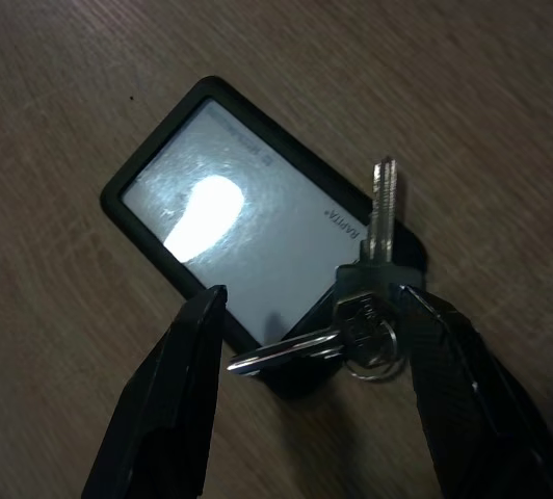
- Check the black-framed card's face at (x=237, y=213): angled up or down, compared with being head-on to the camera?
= up
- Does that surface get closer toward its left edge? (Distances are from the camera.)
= no
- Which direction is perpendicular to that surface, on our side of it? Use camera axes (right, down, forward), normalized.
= (-0.28, -0.16, -0.95)
